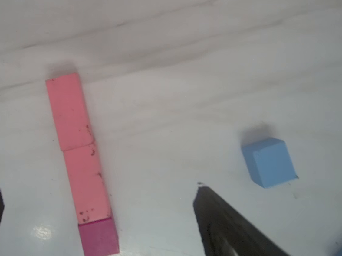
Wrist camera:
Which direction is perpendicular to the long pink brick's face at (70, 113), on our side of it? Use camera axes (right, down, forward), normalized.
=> (0.29, 0.16, -0.94)
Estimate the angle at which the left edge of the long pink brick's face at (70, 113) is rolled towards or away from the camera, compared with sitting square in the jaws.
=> 2 deg away from the camera
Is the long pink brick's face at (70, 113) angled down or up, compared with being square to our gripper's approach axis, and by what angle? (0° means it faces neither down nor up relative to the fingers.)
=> 28 deg up
